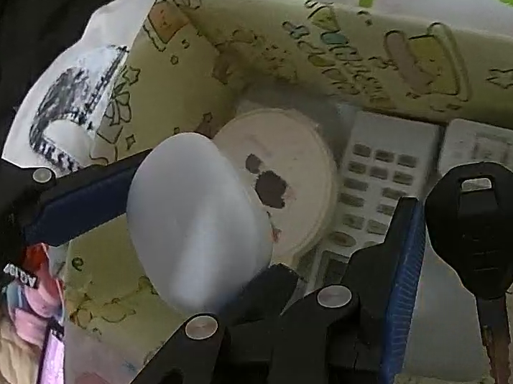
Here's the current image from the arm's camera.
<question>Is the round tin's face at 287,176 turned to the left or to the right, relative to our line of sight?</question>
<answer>left</answer>
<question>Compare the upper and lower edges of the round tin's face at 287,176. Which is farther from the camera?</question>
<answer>upper</answer>
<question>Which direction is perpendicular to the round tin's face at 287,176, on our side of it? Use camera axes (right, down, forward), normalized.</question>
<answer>x=-0.45, y=-0.13, z=-0.88</answer>
